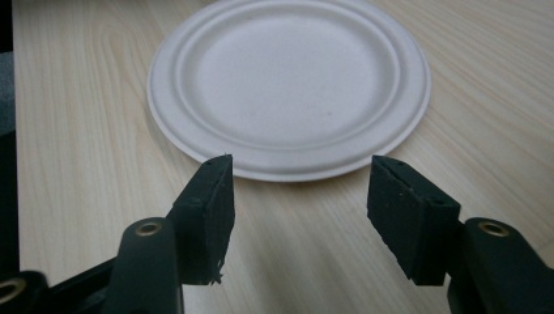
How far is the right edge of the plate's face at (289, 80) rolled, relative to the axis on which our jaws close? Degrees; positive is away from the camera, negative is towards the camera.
-3
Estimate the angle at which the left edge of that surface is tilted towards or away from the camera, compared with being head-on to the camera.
away by 1°
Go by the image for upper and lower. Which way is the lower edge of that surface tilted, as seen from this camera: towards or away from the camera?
towards
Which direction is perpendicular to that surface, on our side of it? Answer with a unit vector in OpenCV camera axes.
(-0.04, -0.53, -0.85)
